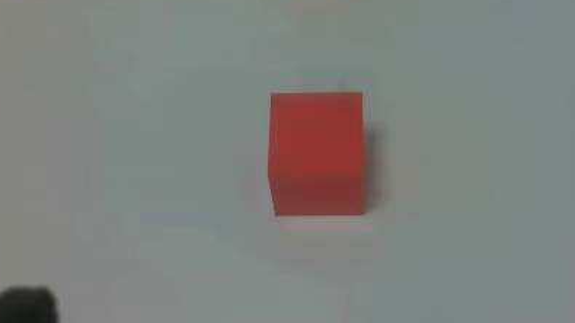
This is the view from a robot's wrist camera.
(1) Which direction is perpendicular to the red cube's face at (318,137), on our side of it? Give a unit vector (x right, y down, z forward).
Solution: [-0.06, -0.49, -0.87]
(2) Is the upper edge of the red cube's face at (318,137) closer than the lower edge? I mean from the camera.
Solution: No
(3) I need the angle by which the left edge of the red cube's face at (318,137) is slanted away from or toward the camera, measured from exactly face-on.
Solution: Away by 2 degrees
